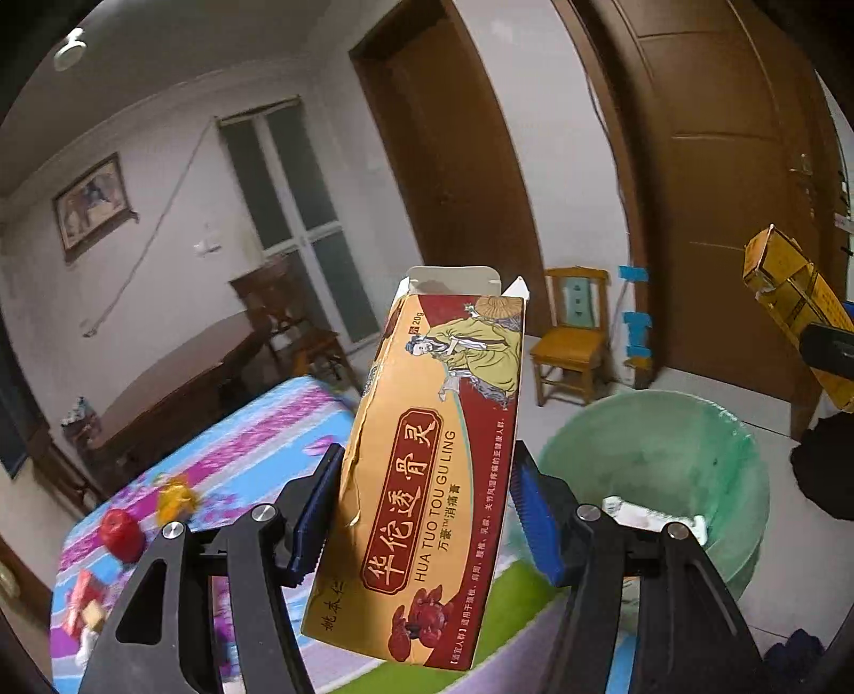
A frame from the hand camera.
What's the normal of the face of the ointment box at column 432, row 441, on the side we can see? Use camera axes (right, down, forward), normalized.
[-0.09, -0.59, -0.80]

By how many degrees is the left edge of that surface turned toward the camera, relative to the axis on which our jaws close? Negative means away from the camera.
-6

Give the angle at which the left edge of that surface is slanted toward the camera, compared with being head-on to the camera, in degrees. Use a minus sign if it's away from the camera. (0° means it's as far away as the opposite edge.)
-4

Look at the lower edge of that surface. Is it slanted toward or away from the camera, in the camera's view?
toward the camera

